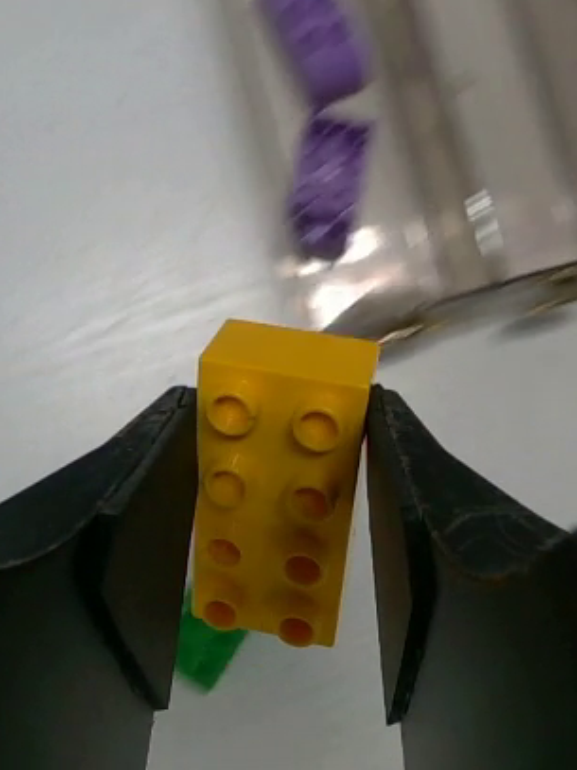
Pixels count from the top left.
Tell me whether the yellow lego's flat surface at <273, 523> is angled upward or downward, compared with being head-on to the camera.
down

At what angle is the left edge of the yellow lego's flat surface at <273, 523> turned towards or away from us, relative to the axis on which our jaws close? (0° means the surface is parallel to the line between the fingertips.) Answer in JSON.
{"direction": "away", "degrees": 7}

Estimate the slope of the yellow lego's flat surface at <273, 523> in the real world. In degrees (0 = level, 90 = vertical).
33°

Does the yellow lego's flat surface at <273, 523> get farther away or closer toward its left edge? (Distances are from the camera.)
farther away

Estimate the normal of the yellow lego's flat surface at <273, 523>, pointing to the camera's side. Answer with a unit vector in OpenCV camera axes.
x=-0.16, y=0.44, z=-0.89

